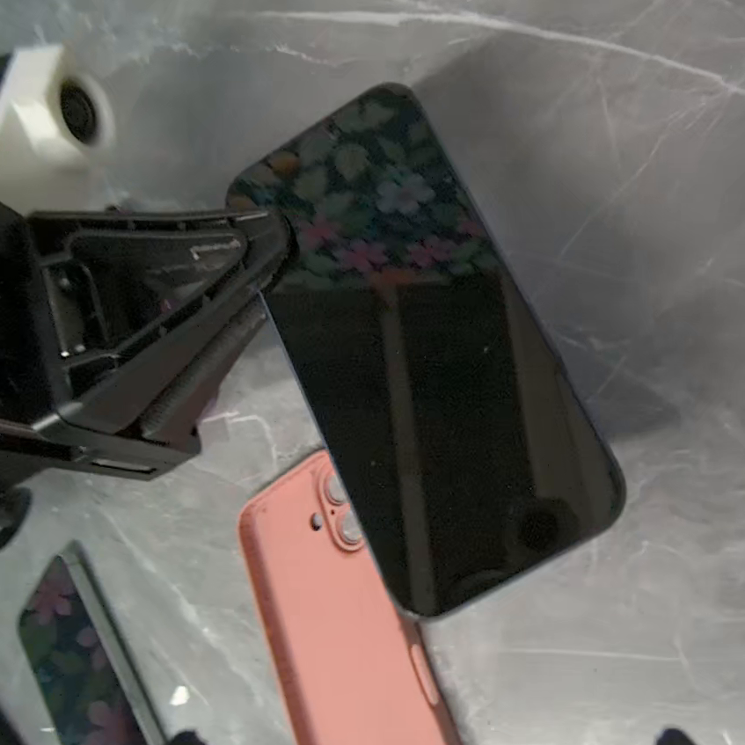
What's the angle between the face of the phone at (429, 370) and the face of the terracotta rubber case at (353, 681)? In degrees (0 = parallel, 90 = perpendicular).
24°

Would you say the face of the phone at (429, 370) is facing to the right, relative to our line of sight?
no

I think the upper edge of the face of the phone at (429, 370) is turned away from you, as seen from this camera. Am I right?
yes

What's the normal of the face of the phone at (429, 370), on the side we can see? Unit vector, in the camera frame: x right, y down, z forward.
[-0.23, -0.34, -0.91]

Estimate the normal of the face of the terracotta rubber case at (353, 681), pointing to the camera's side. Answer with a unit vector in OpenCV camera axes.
[-0.57, -0.14, -0.81]

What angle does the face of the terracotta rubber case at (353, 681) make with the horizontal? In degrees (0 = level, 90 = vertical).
1°

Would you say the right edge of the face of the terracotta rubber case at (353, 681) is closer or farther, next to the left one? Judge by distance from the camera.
closer

